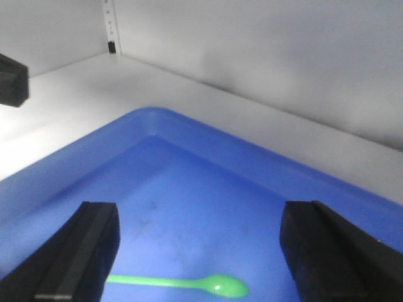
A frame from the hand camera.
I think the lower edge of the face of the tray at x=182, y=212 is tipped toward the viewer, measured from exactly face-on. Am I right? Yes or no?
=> Yes.
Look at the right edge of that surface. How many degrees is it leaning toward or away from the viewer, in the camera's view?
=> Toward the viewer by 3 degrees.
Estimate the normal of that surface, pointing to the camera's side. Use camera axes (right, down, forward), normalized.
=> x=0.00, y=-0.78, z=-0.62
